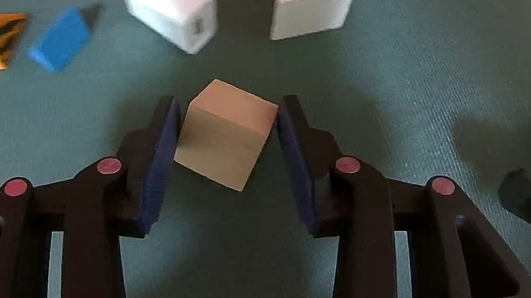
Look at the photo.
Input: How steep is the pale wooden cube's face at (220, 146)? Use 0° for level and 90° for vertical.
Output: 57°
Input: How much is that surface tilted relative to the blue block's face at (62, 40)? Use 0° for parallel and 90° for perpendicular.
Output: 84°
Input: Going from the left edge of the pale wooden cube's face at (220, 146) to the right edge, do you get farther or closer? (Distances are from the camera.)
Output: Closer
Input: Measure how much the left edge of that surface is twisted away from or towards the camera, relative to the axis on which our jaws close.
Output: 20° away
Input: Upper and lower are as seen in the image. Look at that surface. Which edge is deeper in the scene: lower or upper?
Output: Lower
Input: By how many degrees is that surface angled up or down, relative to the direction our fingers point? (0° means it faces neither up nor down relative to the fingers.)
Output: 0°
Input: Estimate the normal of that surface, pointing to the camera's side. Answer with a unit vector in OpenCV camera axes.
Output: [-0.24, 0.59, -0.77]
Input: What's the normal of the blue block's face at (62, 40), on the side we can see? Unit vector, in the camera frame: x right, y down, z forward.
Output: [0.90, 0.44, -0.08]
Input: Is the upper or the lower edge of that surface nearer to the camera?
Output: Upper
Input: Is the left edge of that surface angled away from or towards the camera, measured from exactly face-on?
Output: Towards
